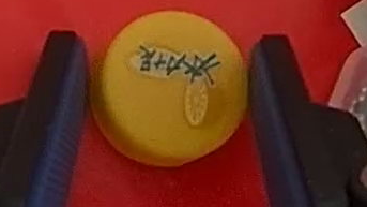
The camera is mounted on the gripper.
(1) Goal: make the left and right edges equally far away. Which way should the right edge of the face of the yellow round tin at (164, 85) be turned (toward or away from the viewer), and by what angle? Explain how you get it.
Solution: Normal (right, down, forward): x=0.18, y=-0.12, z=-0.98
Result: turn it 9° toward the viewer
